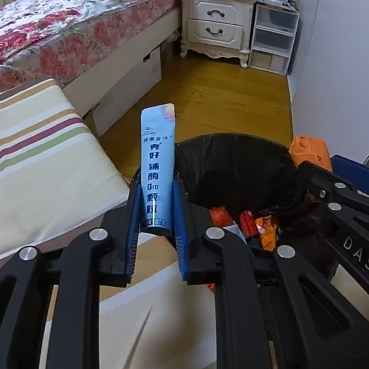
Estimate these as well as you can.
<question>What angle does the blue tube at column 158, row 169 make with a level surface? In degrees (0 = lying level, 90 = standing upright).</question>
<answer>3 deg</answer>
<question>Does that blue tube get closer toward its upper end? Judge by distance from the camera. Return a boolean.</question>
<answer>false</answer>
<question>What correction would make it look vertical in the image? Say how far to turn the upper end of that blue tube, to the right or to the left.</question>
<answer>0 deg</answer>
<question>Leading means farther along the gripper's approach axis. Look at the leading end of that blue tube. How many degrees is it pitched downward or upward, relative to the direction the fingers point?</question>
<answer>32 deg up</answer>
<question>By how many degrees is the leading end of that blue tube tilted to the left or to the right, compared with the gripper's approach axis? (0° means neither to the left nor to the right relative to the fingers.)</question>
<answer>1 deg right</answer>
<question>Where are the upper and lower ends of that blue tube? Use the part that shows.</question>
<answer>column 158, row 103 and column 157, row 235</answer>
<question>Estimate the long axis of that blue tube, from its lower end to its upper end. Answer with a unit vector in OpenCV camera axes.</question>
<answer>x=-0.06, y=-0.87, z=0.49</answer>
